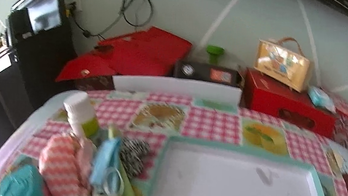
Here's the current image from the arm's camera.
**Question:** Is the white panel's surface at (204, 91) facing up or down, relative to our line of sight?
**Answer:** down

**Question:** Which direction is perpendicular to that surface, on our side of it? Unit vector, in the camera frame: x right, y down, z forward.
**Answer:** [-0.24, 0.19, -0.95]

